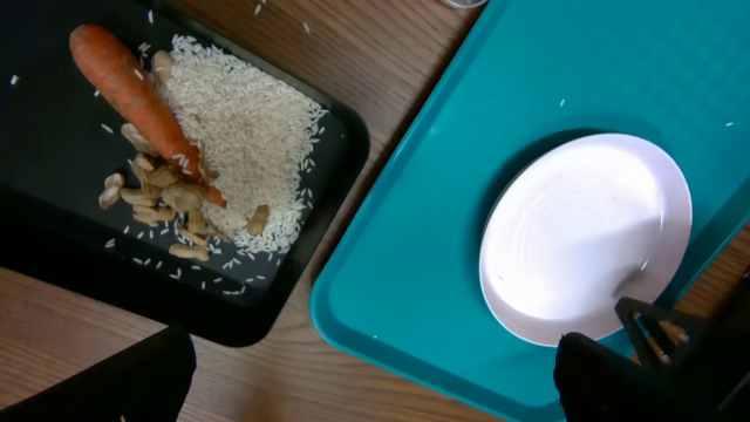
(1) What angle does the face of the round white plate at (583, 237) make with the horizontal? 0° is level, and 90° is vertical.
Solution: 1 deg
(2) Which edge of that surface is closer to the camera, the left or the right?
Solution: left
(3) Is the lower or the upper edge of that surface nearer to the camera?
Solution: upper
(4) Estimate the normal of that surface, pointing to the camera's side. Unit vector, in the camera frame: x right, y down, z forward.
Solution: x=0.15, y=0.31, z=-0.94
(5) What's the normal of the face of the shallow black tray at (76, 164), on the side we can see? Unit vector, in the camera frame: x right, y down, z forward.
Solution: x=0.13, y=0.31, z=-0.94
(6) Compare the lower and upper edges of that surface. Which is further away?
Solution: lower
